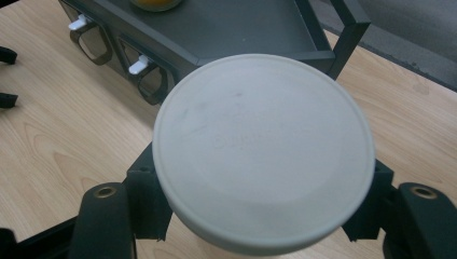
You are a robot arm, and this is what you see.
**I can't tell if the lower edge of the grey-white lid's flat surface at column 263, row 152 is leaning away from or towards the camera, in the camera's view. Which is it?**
towards

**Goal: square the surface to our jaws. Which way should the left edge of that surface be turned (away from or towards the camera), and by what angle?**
0°

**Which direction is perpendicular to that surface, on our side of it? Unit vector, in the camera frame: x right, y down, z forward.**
x=0.00, y=-0.51, z=-0.86

